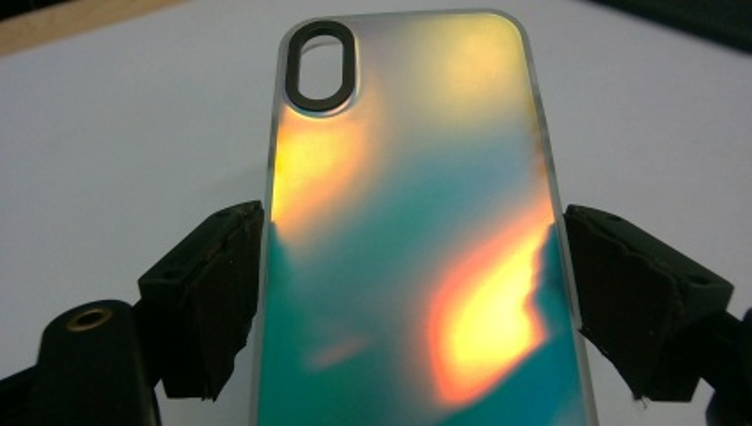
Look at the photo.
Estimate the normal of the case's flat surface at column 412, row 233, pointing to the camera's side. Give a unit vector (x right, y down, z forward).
[0.00, -0.28, -0.96]
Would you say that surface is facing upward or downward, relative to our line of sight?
Up.
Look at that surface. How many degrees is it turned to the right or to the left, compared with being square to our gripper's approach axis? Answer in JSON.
{"direction": "none", "degrees": 0}
